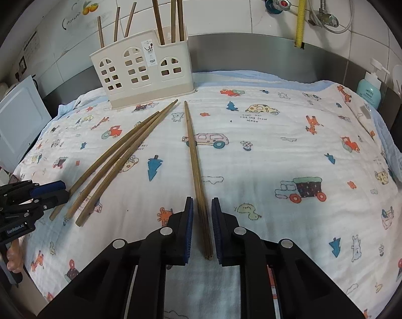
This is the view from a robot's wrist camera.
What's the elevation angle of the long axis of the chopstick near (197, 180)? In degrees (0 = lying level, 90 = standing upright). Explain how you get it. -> Ends: upper (186, 100); lower (210, 259)
Axis, lower to upper (right, down, forward): [-0.14, -0.74, 0.66]
Up: [-0.11, -0.66, -0.75]
Result: 1 deg
